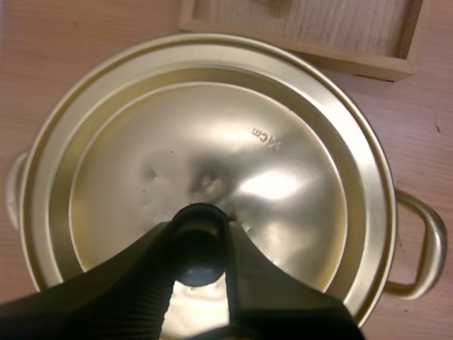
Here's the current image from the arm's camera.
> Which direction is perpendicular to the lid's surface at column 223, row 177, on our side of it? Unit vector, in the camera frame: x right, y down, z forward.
[-0.03, 0.12, -0.99]
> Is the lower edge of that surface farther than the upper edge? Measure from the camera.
Yes.
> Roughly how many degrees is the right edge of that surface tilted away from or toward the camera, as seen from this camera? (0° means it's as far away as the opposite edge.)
2 degrees toward the camera.
